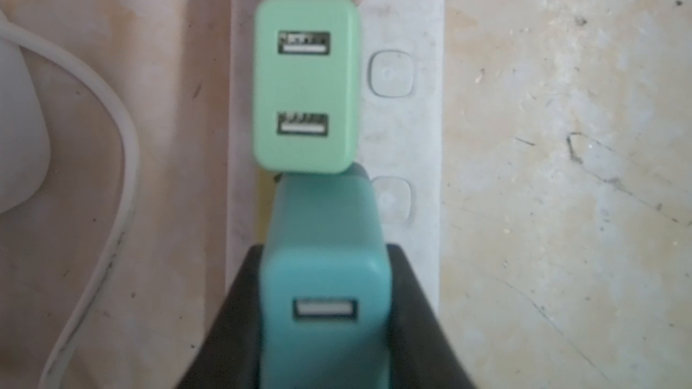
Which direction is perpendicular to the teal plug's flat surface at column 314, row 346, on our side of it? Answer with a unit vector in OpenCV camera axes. (0.05, 0.46, -0.89)
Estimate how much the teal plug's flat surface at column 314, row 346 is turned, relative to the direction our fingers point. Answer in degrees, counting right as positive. -1
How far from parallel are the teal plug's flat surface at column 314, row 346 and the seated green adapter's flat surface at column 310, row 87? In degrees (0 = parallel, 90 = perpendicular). 8°
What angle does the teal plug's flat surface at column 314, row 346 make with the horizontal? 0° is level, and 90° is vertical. 9°
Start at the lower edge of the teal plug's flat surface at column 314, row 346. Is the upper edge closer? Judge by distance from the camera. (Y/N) Y
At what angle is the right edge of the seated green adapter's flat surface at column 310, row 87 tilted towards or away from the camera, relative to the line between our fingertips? Towards by 4°
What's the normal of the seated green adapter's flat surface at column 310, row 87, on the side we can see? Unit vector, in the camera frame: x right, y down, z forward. (-0.01, 0.34, -0.94)
